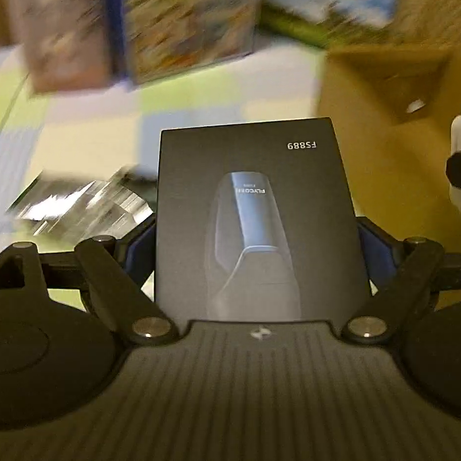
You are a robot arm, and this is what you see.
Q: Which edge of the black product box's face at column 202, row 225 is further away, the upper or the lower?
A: Upper.
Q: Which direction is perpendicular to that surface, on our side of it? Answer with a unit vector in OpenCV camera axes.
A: x=-0.09, y=-0.36, z=-0.93
